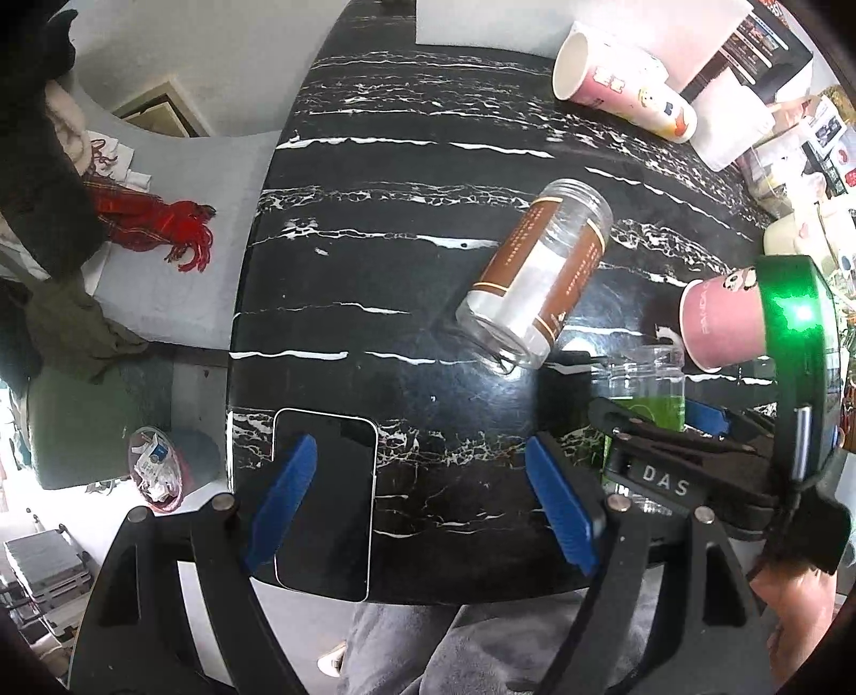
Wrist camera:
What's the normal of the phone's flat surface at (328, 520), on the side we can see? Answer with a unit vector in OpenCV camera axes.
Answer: x=0.06, y=-0.09, z=-0.99
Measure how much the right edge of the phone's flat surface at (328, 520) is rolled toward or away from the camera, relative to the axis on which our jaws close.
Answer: away by 2°
